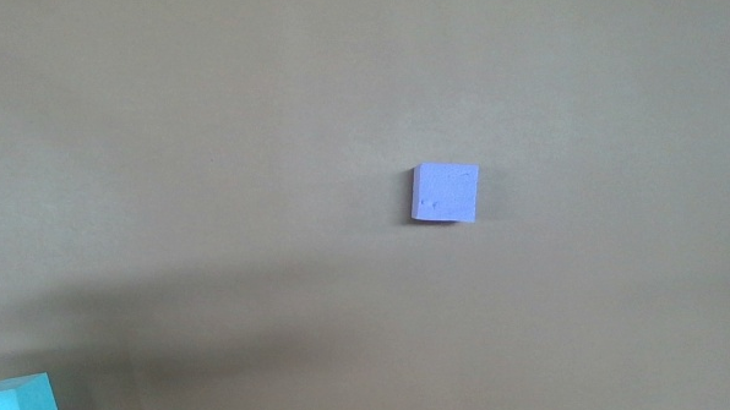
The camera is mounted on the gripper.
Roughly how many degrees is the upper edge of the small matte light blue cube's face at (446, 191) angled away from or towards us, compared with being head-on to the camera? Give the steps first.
Normal (right, down, forward): x=0.00, y=-0.02, z=-1.00
Result: Away by 3°.
